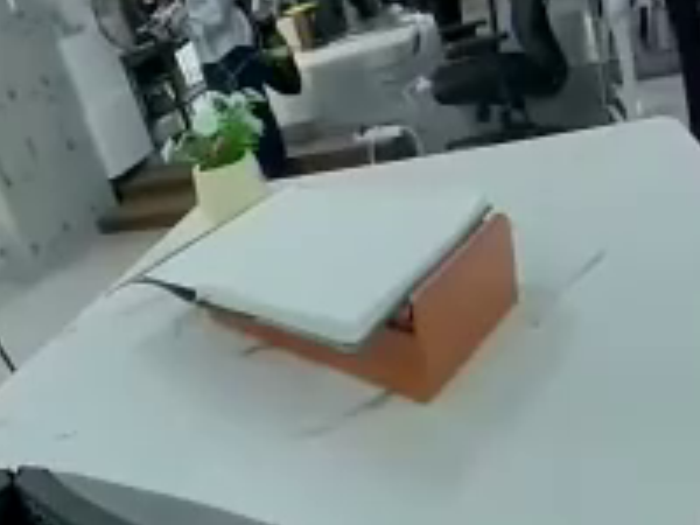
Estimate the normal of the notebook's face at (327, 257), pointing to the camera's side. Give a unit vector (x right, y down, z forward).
x=-0.16, y=-0.89, z=-0.43

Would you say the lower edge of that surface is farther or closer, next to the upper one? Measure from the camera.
Closer

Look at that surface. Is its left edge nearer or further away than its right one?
Further away

